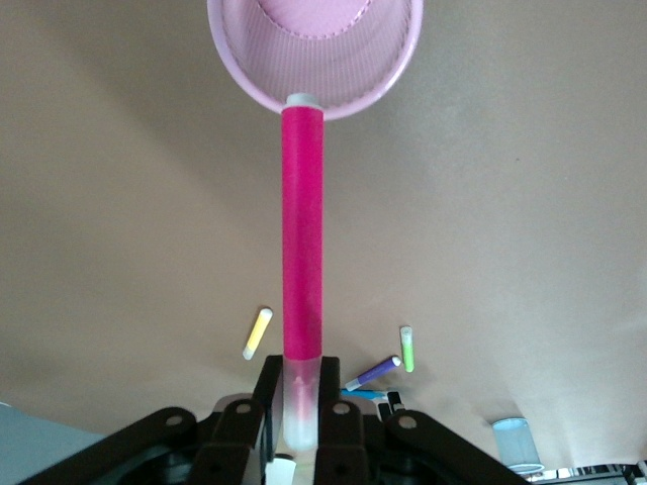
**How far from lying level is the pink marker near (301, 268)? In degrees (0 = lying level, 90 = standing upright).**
39 degrees.

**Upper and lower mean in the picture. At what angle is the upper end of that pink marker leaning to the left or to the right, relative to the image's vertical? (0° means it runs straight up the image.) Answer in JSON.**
{"direction": "right", "degrees": 1}

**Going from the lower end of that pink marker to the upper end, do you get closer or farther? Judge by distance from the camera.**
Closer.

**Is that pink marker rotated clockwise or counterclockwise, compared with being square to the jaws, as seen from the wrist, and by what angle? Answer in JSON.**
{"direction": "CW", "degrees": 2}

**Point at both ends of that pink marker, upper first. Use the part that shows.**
(303, 94) and (300, 450)

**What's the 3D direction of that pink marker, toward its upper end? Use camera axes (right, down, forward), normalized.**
x=0.02, y=-0.99, z=-0.16

